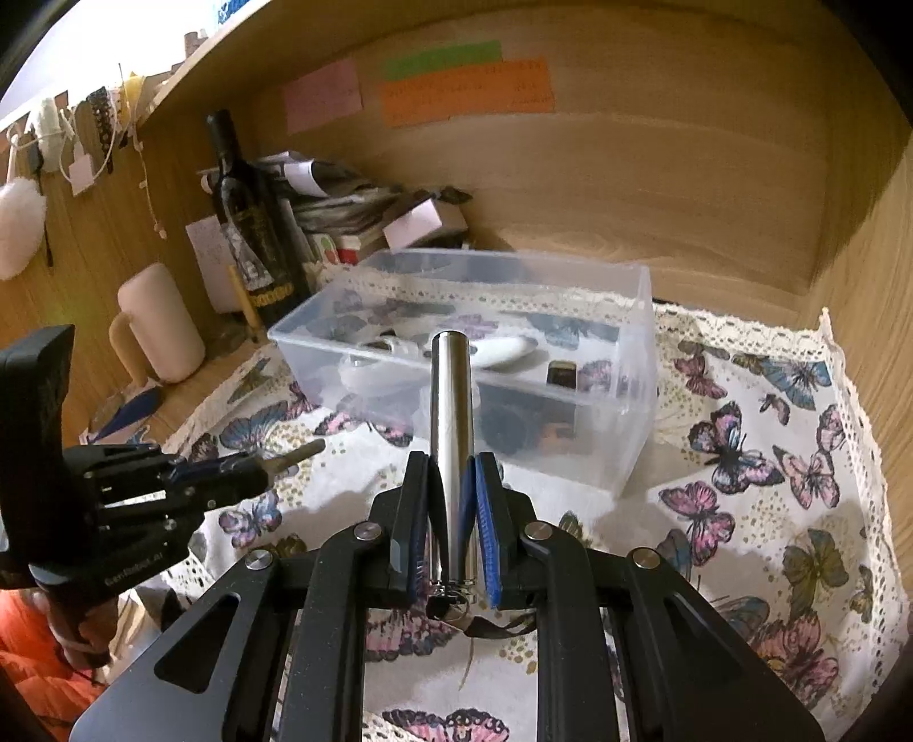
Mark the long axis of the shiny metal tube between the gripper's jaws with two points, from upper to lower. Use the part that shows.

column 448, row 330 and column 459, row 595

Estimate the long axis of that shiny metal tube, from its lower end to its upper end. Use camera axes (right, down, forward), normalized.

[-0.05, -0.79, 0.61]

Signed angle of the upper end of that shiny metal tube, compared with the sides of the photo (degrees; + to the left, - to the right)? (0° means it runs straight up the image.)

2

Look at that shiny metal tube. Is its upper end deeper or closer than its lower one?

deeper

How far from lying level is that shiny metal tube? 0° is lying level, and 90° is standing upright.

13°

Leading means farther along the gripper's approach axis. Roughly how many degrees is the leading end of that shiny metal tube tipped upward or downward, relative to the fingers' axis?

upward by 39°

